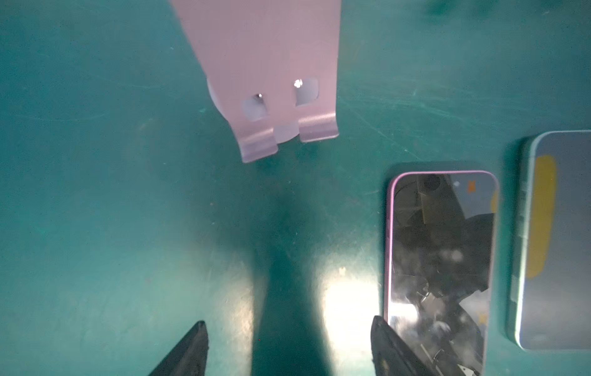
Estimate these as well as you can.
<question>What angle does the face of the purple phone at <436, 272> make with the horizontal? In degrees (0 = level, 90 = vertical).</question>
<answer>0 degrees</answer>
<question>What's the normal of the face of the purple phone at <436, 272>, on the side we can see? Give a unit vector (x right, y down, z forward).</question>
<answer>(0.04, -0.01, -1.00)</answer>
